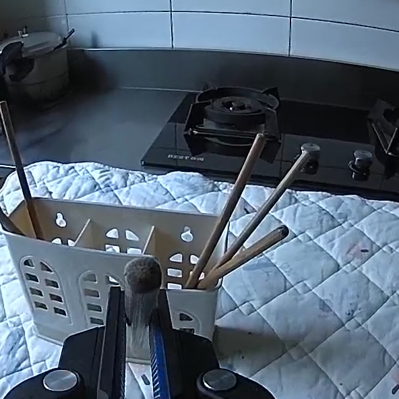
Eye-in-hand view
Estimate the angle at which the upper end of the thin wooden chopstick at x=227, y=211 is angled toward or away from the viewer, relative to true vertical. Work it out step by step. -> Ends: upper x=263, y=133; lower x=188, y=289
Axis, lower to upper (right, down, forward): [0.35, -0.81, -0.47]
Up: [0.01, -0.85, -0.52]
Result: Away by 3 degrees.
